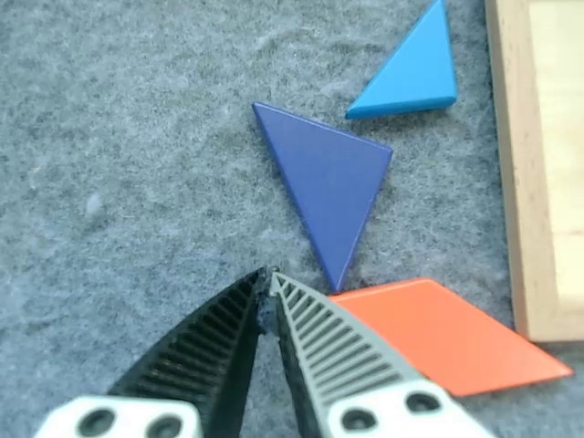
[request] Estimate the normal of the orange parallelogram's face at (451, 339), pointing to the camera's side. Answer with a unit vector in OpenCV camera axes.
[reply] x=-0.09, y=-0.09, z=-0.99
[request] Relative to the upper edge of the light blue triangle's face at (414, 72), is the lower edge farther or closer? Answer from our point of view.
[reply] closer
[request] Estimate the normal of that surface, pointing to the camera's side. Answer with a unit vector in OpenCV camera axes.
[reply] x=-0.07, y=-0.08, z=-0.99
